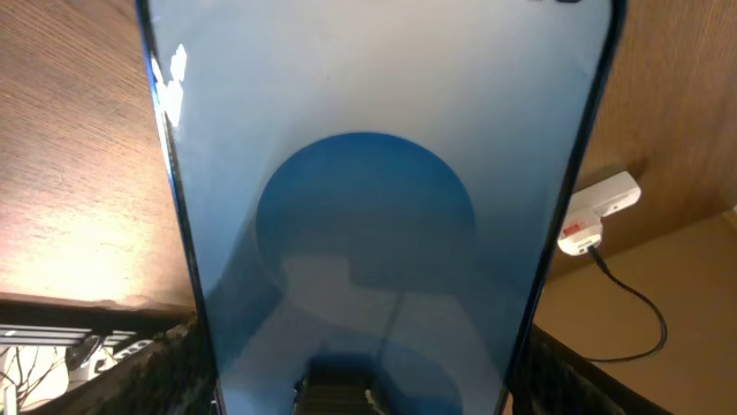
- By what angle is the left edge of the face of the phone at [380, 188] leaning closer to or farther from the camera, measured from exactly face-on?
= 0 degrees
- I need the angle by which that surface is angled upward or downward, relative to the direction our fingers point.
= 0 degrees
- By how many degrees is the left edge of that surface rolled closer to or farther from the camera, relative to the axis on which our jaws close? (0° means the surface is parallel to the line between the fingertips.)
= farther by 1 degree
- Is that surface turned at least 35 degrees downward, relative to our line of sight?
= no
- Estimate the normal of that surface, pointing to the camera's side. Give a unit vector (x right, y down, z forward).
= [-0.02, 0.44, -0.90]
